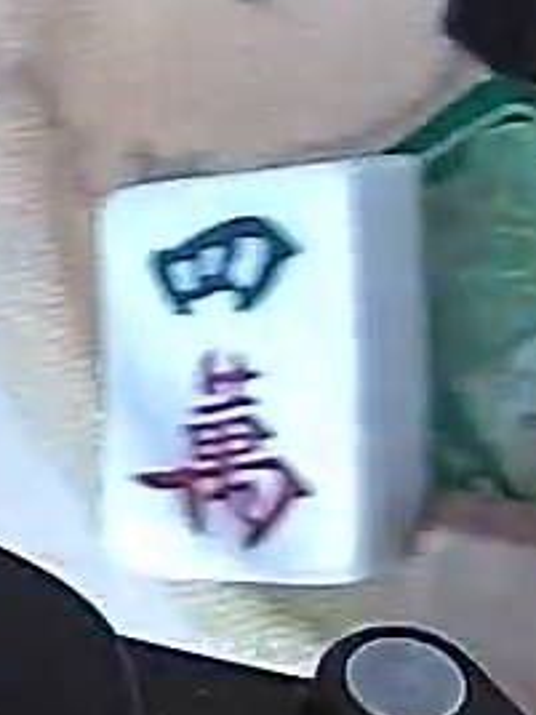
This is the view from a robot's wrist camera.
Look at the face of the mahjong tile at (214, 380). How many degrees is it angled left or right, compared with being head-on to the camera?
left by 31°
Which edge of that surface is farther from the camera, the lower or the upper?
the lower edge
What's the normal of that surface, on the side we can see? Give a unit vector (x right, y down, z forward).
x=-0.49, y=0.11, z=-0.87
